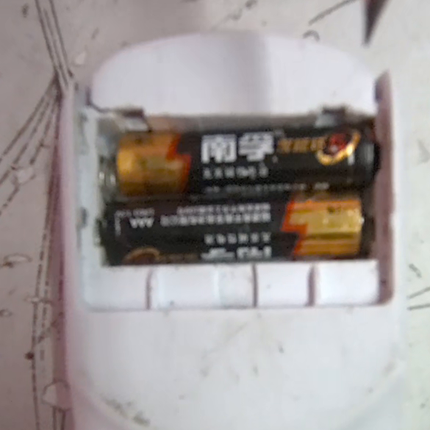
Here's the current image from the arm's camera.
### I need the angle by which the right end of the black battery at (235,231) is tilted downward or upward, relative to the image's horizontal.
Upward by 3 degrees.

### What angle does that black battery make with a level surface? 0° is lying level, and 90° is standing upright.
3 degrees.

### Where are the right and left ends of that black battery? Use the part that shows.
(367,225) and (101,237)

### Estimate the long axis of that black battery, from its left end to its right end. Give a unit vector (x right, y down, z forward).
[1.00, -0.05, -0.03]

